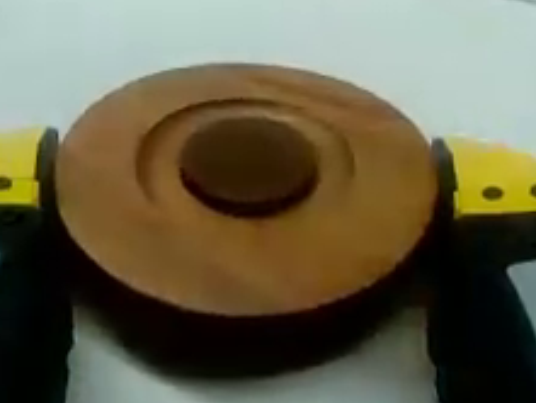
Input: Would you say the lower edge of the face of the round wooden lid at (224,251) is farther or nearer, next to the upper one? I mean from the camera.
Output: Nearer
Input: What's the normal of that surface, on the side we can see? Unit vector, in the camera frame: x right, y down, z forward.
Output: x=0.03, y=-0.62, z=-0.79
